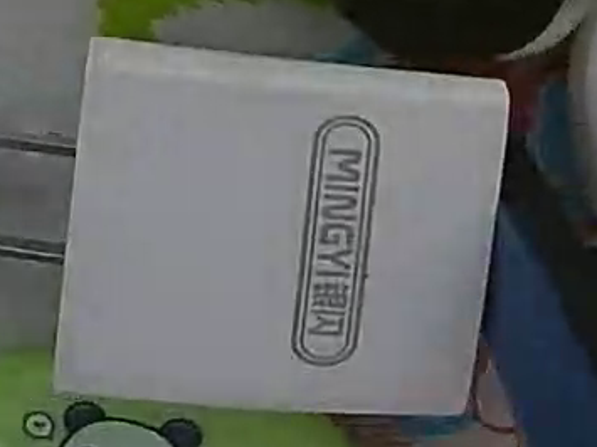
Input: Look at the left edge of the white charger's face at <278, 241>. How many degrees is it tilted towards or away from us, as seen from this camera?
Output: 7 degrees towards
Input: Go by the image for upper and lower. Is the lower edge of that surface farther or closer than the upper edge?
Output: farther
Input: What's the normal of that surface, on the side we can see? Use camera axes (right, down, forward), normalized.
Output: x=0.15, y=0.19, z=-0.97
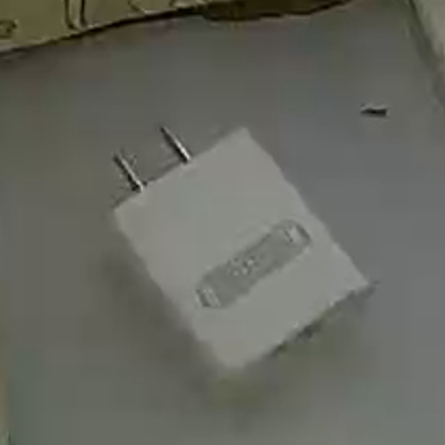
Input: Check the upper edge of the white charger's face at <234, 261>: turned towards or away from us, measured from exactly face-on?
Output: away
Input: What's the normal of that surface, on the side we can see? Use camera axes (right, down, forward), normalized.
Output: x=0.05, y=-0.36, z=-0.93
